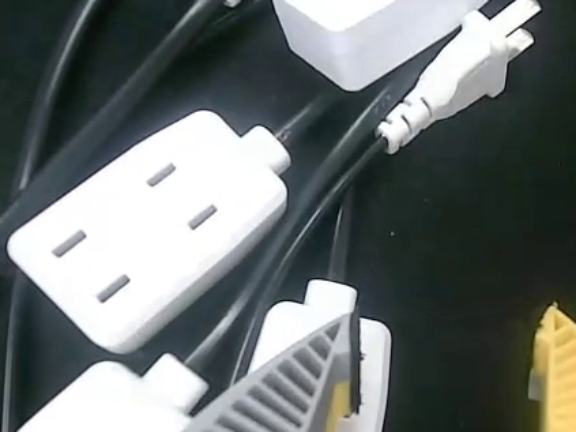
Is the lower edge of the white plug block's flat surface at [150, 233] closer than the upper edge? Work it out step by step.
Normal (right, down, forward): (0.03, -0.30, -0.95)
Result: Yep.
